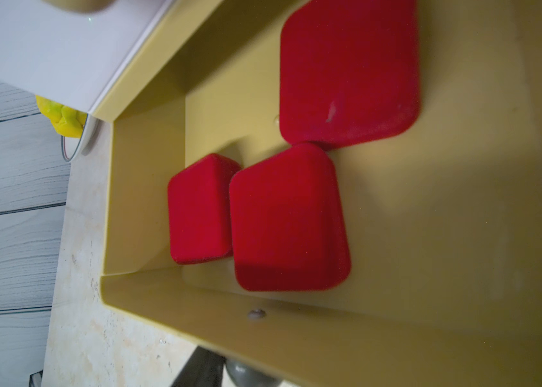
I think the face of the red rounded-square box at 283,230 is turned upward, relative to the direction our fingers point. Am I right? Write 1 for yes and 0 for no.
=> 1
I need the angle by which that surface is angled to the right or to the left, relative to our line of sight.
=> 30° left.
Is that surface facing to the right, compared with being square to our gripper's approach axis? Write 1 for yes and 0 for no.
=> 0
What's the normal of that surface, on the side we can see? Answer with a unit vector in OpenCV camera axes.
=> [-0.55, -0.06, -0.83]
